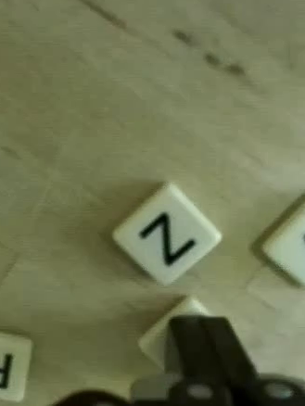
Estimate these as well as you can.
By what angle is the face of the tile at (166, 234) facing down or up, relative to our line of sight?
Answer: Down by 21 degrees
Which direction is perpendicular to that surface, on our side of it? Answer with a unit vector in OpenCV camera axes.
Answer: [0.09, 0.32, -0.95]
